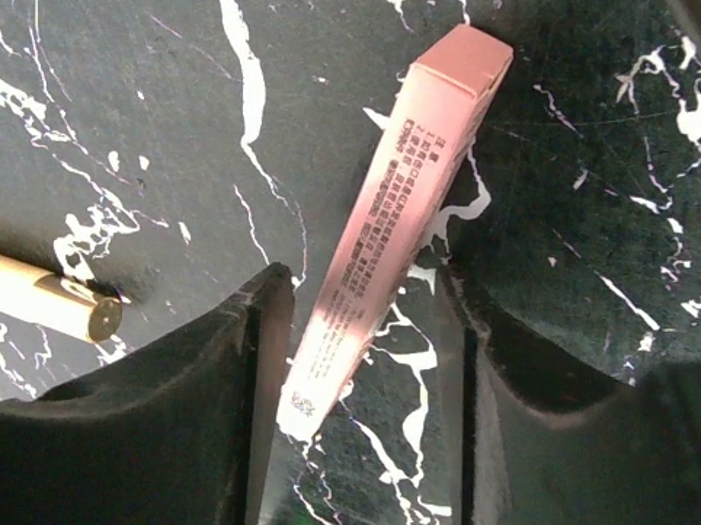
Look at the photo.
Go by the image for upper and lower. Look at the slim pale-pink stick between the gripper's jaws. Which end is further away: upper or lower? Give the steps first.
Ends: upper (474, 27); lower (294, 439)
Axis, lower to upper (right, down, forward): (0.26, -0.65, -0.72)
Result: Lower.
